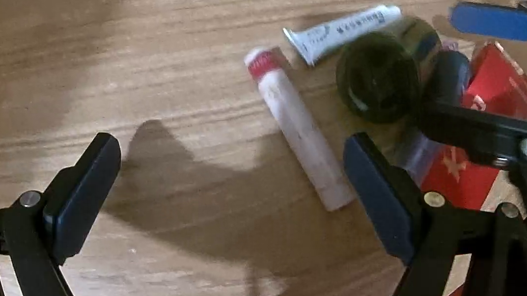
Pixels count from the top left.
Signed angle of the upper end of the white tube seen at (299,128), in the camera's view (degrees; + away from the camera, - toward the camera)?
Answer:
14
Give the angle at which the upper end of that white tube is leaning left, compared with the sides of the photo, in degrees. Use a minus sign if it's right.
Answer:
30
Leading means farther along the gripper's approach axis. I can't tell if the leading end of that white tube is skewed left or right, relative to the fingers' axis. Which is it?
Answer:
left
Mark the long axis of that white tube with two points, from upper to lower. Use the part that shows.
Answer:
(253,50) and (344,205)
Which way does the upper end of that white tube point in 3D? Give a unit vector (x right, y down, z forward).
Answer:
(-0.45, -0.86, 0.22)
